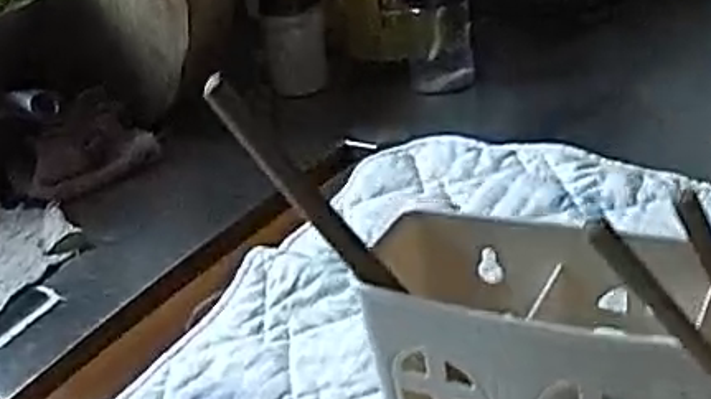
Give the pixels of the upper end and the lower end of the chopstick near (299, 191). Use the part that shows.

(203, 82) and (398, 297)

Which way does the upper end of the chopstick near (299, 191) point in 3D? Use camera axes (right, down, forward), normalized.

(-0.60, -0.66, -0.44)

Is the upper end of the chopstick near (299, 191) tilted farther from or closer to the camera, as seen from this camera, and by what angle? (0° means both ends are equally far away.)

Closer by 24°.

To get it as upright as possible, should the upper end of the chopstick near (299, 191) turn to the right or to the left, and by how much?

Turn it right by 28°.

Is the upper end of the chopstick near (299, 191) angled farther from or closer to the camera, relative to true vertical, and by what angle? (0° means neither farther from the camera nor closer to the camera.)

Closer by 1°.

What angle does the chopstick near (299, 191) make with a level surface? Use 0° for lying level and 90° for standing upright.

62°.

